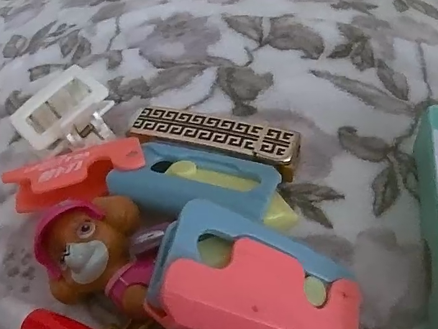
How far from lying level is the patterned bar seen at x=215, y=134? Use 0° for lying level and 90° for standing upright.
1°
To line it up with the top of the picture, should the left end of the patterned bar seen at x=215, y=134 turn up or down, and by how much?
turn it 13° down
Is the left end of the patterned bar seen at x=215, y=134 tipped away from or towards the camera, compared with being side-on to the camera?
away
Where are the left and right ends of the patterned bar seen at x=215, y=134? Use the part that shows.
x=130, y=117 and x=299, y=156
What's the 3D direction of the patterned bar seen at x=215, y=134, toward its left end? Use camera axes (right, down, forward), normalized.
(-0.90, -0.23, 0.36)
